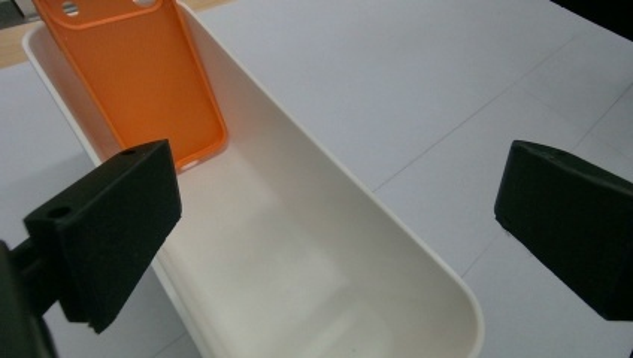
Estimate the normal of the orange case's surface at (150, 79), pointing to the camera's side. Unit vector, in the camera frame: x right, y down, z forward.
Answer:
x=0.56, y=0.33, z=-0.76
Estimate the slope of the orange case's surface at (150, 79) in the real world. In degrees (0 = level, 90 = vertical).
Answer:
59 deg
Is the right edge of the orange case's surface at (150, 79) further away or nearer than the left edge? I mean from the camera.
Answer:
Further away
